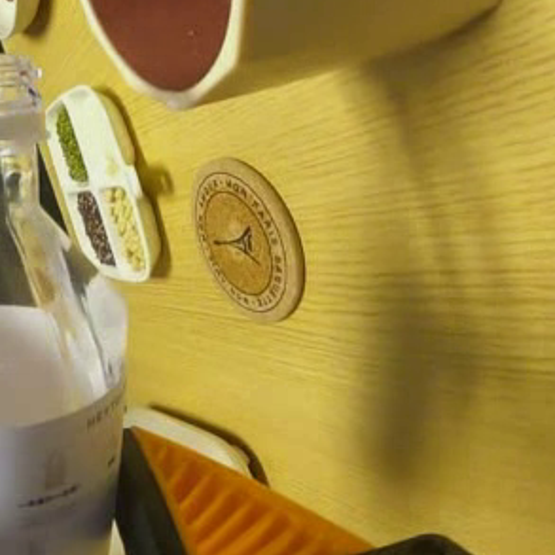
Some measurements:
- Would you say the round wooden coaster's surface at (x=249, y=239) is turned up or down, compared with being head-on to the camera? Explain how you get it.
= Normal (right, down, forward): x=-0.78, y=0.29, z=-0.55
Result: down
